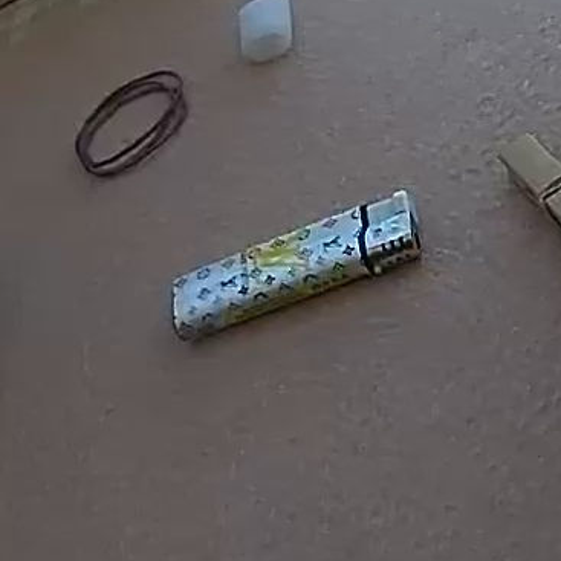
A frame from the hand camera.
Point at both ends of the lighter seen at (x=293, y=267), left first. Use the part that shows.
(x=169, y=317) and (x=418, y=219)
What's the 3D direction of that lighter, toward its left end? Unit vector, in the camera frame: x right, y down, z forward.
[-0.89, 0.34, 0.31]
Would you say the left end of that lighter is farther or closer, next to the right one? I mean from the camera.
Farther.
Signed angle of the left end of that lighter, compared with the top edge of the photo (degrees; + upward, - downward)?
-22
